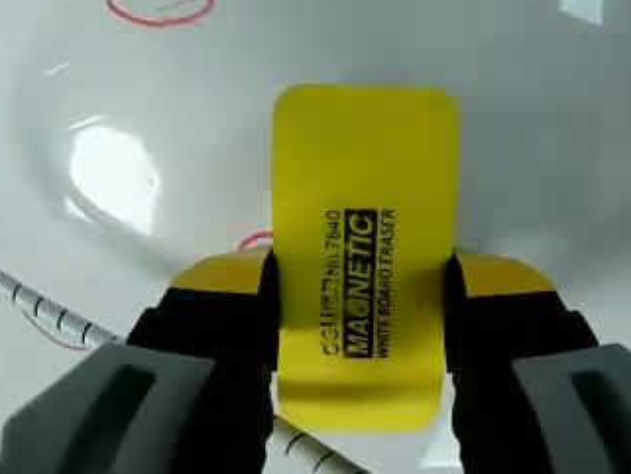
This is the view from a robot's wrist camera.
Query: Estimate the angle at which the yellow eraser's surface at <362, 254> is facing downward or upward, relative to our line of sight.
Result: 15 degrees down.
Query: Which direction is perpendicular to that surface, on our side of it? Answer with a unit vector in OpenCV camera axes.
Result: [-0.07, 0.21, -0.97]
